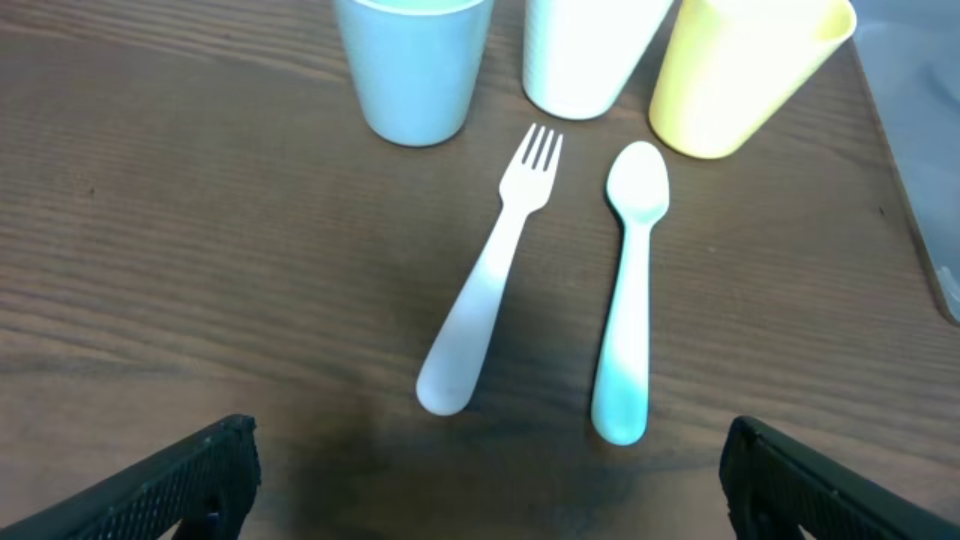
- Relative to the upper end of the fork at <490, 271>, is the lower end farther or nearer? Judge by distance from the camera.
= nearer
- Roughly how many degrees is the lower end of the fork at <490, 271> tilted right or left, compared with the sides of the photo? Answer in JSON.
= {"direction": "left", "degrees": 22}
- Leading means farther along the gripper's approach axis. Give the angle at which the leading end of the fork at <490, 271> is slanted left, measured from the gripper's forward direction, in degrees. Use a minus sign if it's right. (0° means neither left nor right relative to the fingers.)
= -21
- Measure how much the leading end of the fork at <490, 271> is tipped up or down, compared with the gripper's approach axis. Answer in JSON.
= {"direction": "up", "degrees": 30}
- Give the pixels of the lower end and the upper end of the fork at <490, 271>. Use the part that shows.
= <433, 413> and <548, 129>
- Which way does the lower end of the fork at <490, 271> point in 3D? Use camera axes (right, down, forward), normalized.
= x=-0.33, y=0.78, z=-0.53
